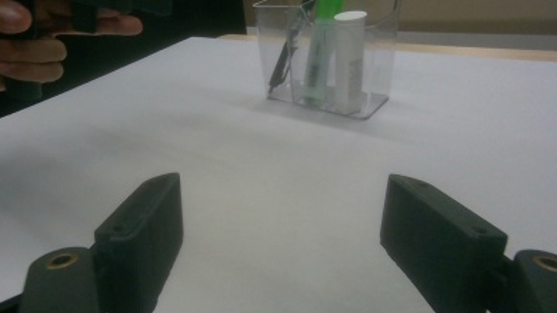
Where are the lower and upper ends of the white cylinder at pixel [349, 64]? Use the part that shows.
[347, 113] and [351, 11]

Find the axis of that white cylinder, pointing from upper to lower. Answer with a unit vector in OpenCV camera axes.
x=0.10, y=0.78, z=0.62

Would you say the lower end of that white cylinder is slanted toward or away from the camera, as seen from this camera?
Away.

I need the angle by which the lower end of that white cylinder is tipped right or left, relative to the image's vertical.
3 degrees left.

